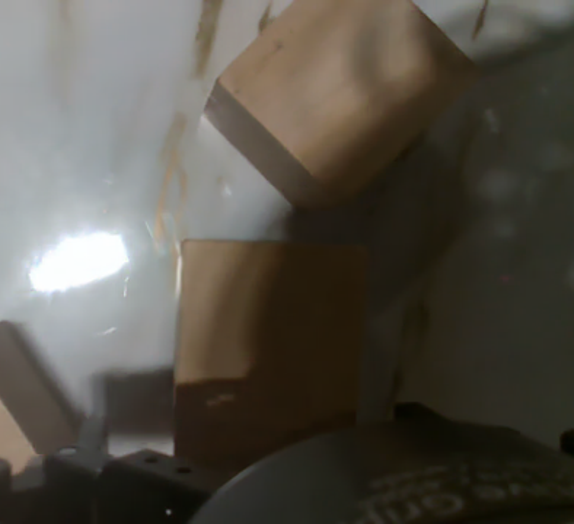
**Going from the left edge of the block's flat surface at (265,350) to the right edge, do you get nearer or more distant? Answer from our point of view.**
more distant

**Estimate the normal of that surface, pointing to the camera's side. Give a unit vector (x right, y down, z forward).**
(0.17, 0.00, -0.98)

